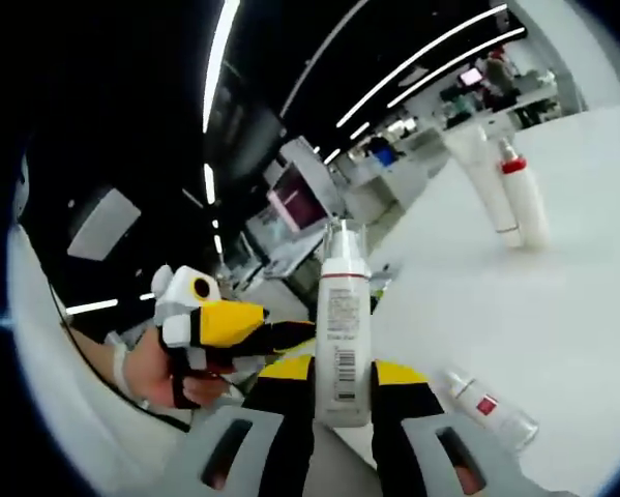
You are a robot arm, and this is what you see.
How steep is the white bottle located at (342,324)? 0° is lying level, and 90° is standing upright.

30°.

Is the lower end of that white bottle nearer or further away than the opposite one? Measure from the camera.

Nearer.

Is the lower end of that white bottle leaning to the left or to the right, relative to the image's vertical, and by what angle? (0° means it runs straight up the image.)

Left by 2°.

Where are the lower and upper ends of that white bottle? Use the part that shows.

(340,427) and (345,220)

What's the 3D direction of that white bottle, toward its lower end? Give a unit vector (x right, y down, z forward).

(-0.10, 0.86, -0.51)

